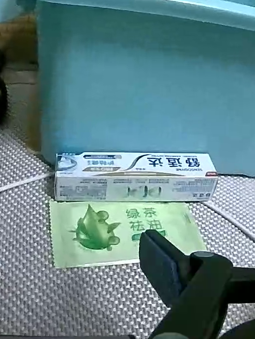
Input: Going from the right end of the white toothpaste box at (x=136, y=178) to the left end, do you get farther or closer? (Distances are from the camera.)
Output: closer
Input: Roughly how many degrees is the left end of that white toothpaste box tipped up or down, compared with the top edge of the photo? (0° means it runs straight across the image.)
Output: 0 degrees
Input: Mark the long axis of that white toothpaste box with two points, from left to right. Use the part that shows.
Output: (x=54, y=177) and (x=217, y=177)
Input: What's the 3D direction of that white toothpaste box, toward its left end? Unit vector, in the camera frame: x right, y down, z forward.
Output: [-0.99, -0.01, -0.16]
